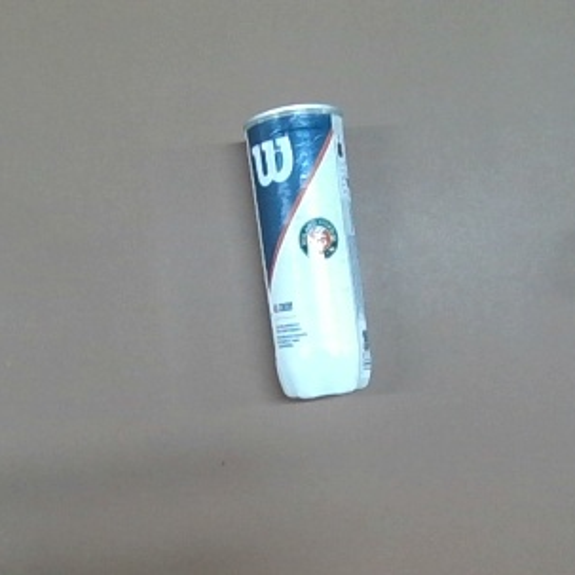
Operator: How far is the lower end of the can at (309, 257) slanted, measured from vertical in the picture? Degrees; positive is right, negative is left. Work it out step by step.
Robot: Ends: lower (324, 396); upper (294, 104)
Result: 6
